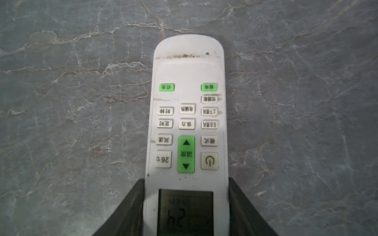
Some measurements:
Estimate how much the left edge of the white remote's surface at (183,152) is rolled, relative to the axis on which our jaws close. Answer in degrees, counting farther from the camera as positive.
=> 4
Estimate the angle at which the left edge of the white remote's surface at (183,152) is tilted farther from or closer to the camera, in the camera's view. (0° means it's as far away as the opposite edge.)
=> 4° farther
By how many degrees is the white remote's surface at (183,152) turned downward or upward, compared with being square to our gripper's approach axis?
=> 39° up
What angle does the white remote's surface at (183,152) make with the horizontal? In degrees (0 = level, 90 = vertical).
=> 0°
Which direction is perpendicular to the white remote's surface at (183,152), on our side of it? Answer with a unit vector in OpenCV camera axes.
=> [-0.03, -0.17, -0.98]
